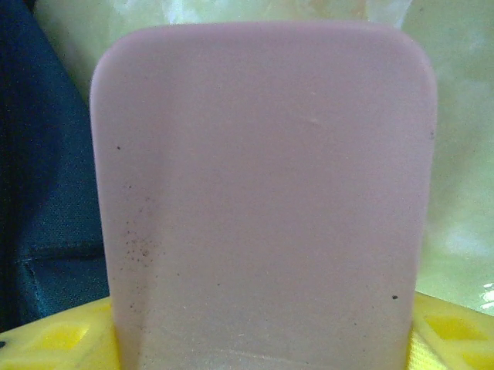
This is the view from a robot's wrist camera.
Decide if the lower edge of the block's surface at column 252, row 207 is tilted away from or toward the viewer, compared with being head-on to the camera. away from the viewer
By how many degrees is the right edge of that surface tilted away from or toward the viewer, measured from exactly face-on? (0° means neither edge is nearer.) toward the viewer by 4 degrees
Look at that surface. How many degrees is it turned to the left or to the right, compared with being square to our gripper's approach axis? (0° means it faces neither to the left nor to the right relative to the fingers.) to the left by 4 degrees
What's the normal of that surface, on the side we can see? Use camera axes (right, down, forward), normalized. [-0.09, 0.18, -0.98]
